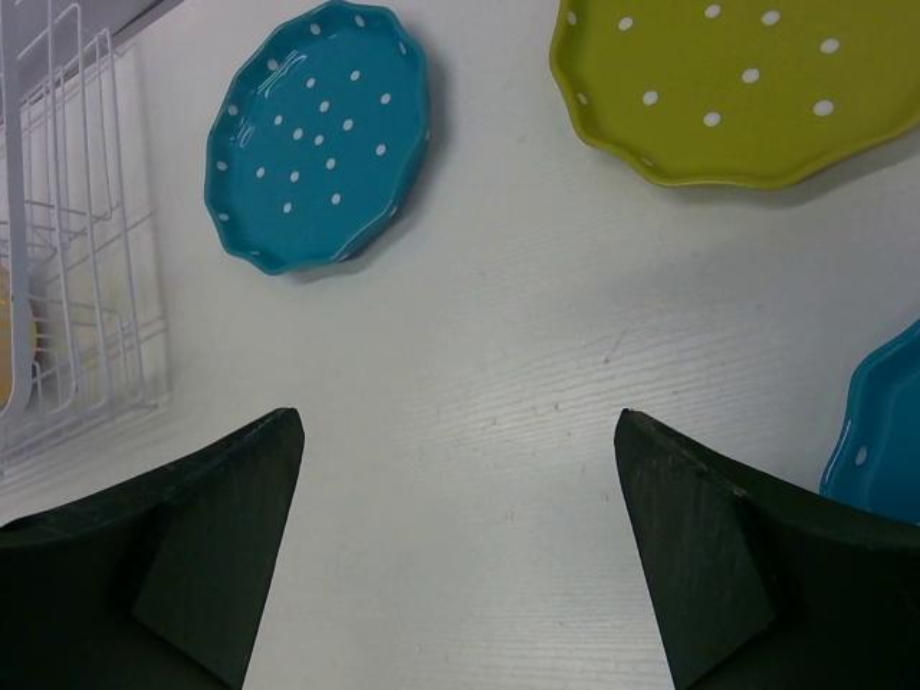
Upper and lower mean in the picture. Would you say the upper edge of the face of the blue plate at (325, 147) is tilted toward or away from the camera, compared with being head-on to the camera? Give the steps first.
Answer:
Normal (right, down, forward): (-0.44, -0.14, -0.88)
Result: away from the camera
